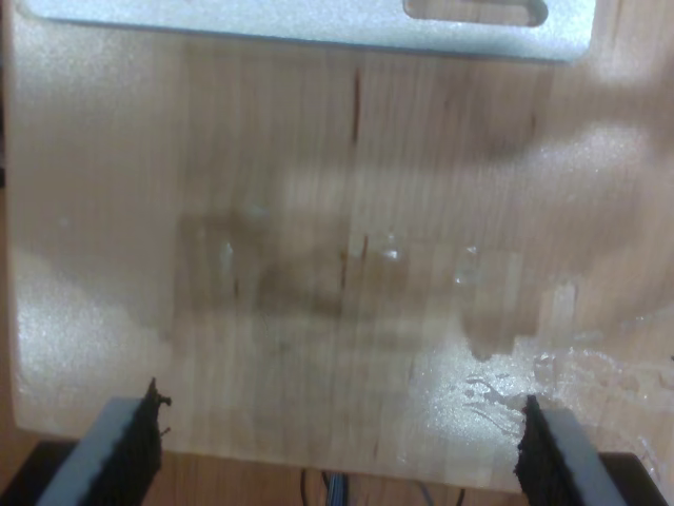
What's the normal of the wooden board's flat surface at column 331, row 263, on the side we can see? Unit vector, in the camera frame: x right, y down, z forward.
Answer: (-0.07, 0.24, -0.97)
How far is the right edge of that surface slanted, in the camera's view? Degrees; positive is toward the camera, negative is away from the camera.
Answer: 5
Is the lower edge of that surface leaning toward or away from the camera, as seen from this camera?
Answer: away from the camera
